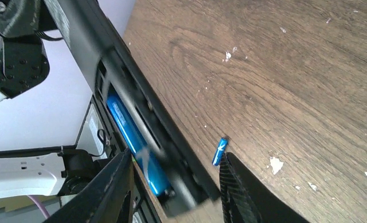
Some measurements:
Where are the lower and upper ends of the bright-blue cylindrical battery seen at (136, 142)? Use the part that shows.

(165, 191) and (109, 96)

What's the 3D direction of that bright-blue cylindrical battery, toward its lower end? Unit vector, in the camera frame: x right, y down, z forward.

[0.57, 0.75, -0.34]

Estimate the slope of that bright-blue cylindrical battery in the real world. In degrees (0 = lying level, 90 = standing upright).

12 degrees

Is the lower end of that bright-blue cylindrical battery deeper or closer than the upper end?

Closer

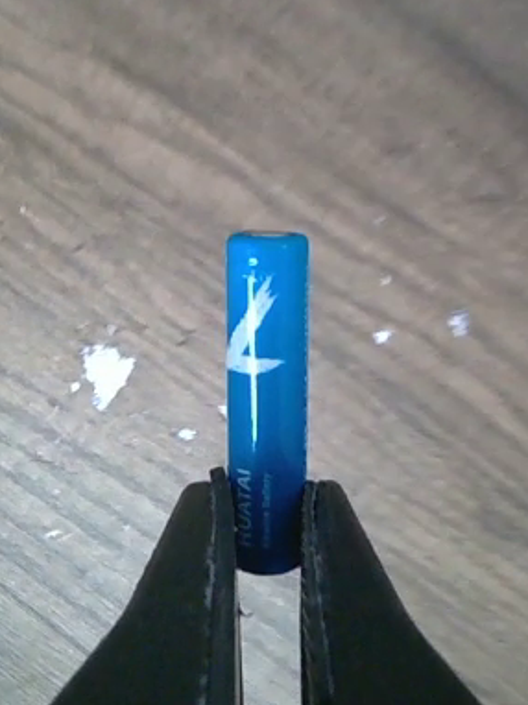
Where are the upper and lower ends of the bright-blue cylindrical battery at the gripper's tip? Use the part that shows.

(267, 233) and (268, 573)

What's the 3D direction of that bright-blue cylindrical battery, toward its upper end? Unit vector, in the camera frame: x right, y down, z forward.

[0.00, -0.96, -0.30]

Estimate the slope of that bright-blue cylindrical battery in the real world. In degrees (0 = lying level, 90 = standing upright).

9 degrees

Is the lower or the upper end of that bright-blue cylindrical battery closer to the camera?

The upper end

